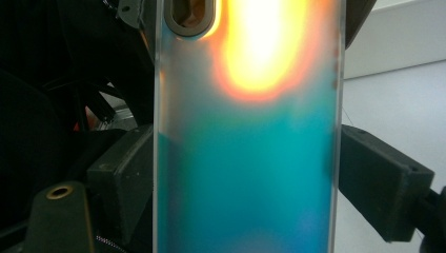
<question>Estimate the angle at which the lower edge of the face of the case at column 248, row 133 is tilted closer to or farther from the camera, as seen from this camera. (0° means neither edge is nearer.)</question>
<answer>Farther from the camera by 6°</answer>
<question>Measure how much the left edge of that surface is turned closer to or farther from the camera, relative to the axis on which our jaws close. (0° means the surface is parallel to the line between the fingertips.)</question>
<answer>Farther from the camera by 1°</answer>
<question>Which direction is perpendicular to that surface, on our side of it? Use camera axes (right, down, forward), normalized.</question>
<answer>x=-0.01, y=0.07, z=-1.00</answer>
